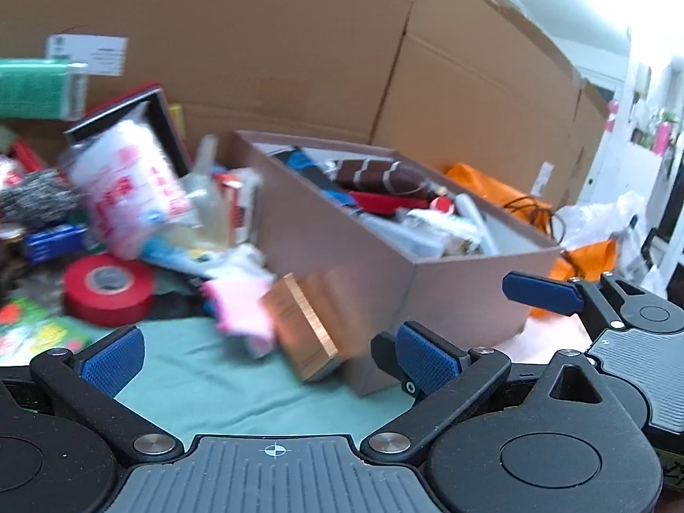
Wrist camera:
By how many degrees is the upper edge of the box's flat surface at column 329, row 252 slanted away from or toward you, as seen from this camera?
6 degrees toward me
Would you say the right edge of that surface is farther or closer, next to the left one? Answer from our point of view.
closer
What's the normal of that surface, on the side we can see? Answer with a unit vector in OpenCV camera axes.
x=-0.77, y=0.07, z=-0.63
